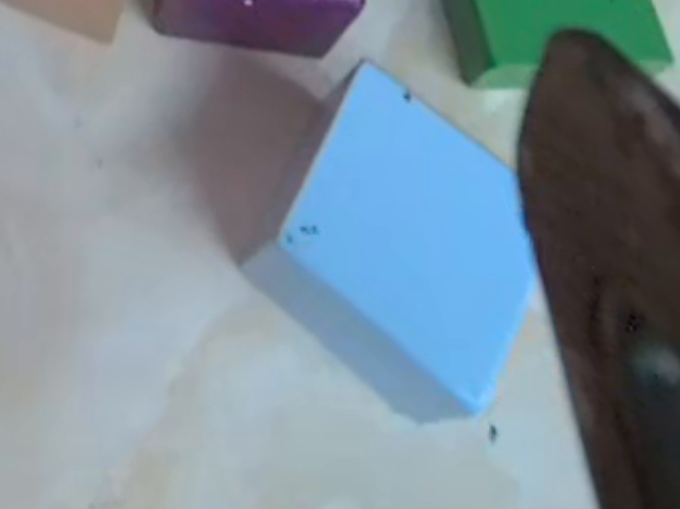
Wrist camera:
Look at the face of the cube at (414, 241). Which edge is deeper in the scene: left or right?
The right edge

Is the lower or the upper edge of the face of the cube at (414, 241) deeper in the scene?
The upper edge

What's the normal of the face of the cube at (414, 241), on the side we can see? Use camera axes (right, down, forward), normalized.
x=0.21, y=-0.12, z=-0.97

